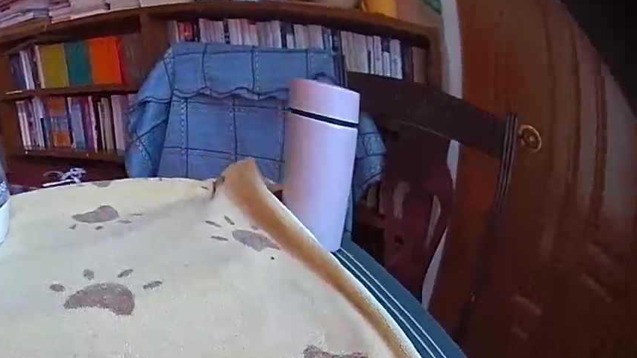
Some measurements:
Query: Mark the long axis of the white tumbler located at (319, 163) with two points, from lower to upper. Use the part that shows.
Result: (316, 247) and (316, 80)
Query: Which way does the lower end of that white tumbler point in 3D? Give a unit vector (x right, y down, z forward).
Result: x=-0.09, y=0.97, z=0.24
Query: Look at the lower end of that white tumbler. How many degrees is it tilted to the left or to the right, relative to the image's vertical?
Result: 0 deg
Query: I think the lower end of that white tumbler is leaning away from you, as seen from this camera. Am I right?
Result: yes
